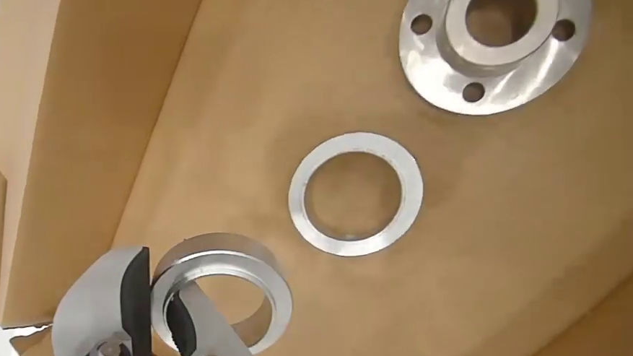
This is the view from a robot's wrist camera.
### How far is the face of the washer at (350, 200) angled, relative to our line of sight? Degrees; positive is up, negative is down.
-7

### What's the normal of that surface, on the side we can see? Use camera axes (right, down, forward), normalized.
(-0.15, 0.07, -0.99)

